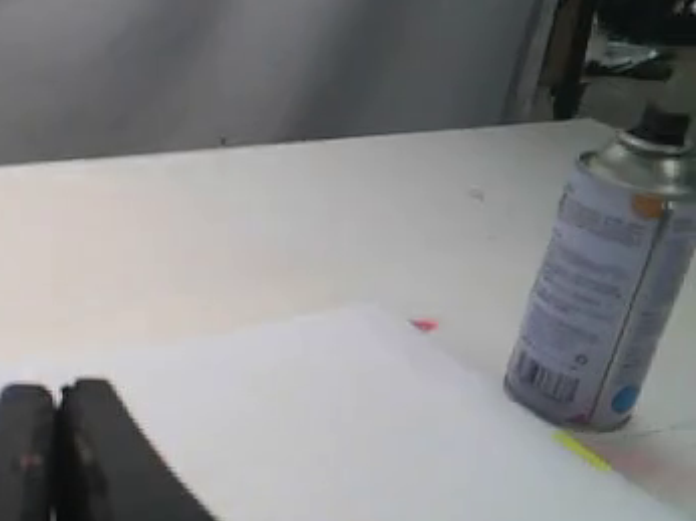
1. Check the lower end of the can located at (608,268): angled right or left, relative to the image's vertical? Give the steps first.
Ends: lower (564,425); upper (654,107)
Result: left
